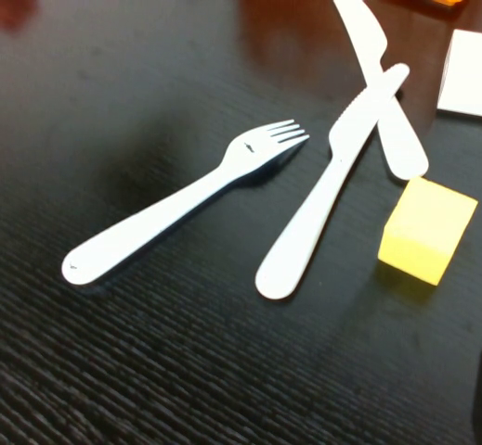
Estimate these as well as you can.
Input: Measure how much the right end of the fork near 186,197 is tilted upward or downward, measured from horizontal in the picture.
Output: 34 degrees upward
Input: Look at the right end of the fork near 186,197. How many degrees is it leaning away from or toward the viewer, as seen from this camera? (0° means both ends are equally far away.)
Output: 7 degrees away from the viewer
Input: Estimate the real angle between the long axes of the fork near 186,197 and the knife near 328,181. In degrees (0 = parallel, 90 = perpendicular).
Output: 27 degrees
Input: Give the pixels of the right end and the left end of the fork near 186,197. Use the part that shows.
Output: 299,120 and 65,279
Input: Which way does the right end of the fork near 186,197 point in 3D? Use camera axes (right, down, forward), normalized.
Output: [0.80, -0.58, 0.16]
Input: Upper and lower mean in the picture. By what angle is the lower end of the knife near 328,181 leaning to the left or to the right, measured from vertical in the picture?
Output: 27 degrees to the left
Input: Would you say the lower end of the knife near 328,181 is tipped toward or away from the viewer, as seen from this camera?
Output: Toward the viewer
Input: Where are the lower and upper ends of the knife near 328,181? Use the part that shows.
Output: 268,298 and 391,57
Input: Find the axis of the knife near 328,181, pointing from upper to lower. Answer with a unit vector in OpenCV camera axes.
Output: [-0.45, 0.80, -0.39]
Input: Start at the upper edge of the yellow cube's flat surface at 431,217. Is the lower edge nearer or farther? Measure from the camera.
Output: Nearer
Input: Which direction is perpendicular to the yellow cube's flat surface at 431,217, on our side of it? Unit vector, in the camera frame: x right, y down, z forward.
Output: [-0.13, -0.44, -0.89]
